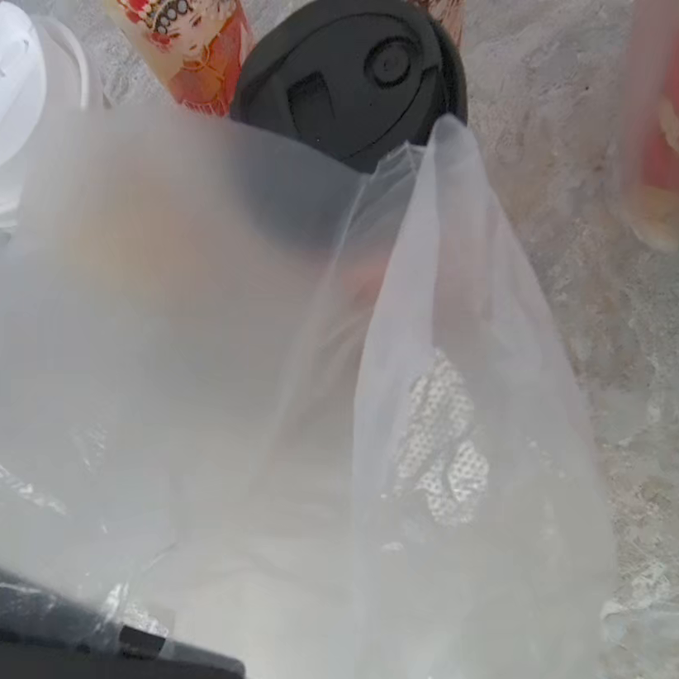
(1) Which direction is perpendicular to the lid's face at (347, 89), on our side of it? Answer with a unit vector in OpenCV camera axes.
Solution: x=-0.20, y=-0.34, z=-0.92
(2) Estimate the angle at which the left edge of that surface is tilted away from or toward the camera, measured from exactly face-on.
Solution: 15 deg away from the camera
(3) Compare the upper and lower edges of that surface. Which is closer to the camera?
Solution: The lower edge
